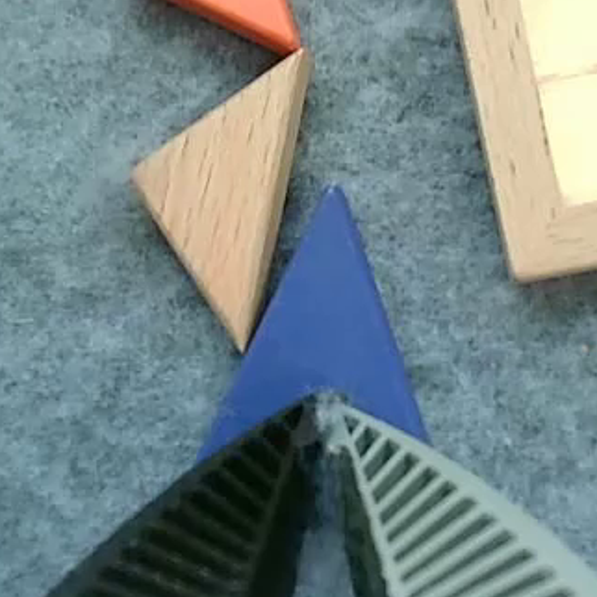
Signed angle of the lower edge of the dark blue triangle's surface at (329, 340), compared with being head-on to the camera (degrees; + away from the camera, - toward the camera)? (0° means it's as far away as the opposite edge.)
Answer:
0
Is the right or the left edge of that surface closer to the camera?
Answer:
Right
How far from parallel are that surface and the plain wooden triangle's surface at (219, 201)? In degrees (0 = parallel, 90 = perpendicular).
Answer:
0 deg
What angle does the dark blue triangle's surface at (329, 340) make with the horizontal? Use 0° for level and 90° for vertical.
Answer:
1 deg
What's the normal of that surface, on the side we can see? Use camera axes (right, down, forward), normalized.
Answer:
[-0.20, -0.04, -0.98]
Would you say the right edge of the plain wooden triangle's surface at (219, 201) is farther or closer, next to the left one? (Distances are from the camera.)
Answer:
Closer
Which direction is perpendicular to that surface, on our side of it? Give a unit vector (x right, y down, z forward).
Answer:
[-0.20, -0.05, -0.98]
